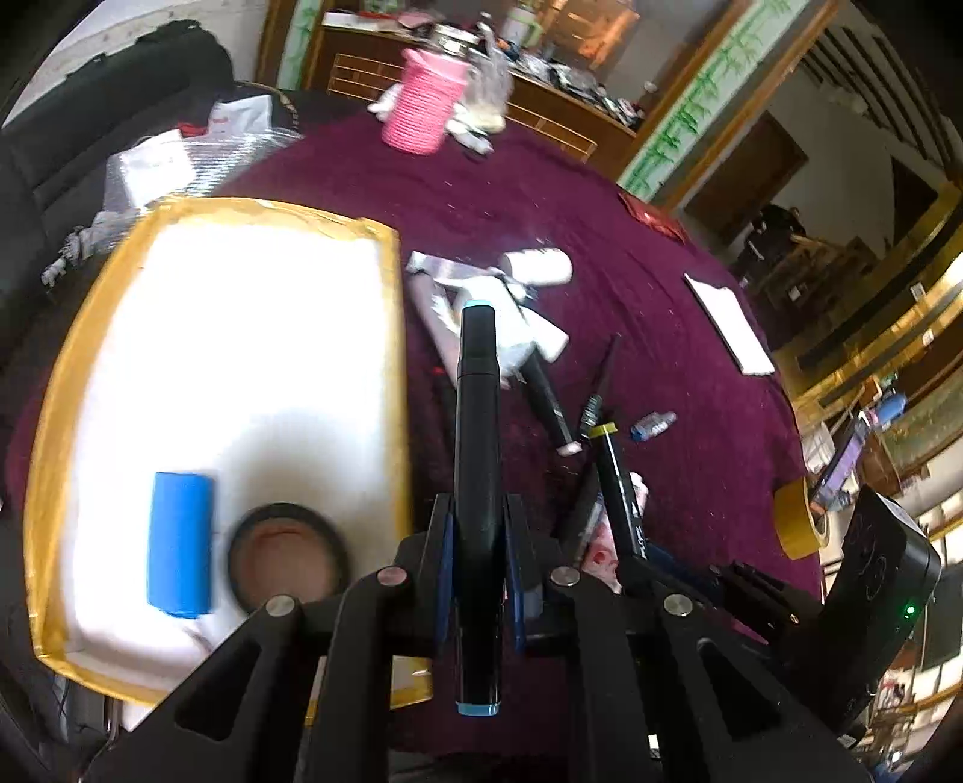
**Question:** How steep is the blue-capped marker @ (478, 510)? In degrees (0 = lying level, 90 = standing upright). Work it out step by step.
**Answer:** Ends: upper (475, 300); lower (481, 716)
Axis, lower to upper (right, down, forward): [-0.02, -0.87, 0.50]
Up: [0.40, -0.50, -0.77]
Result: 3 degrees.

